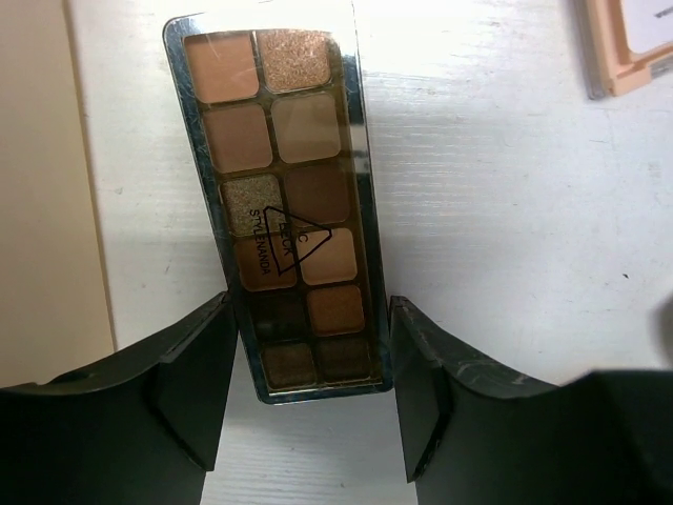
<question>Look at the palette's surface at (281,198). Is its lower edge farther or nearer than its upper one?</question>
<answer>farther</answer>
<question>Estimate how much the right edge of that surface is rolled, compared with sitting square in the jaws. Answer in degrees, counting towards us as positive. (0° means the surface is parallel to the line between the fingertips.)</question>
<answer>-1</answer>
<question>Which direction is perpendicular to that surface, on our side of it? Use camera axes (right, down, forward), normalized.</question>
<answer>[0.03, 0.35, -0.94]</answer>
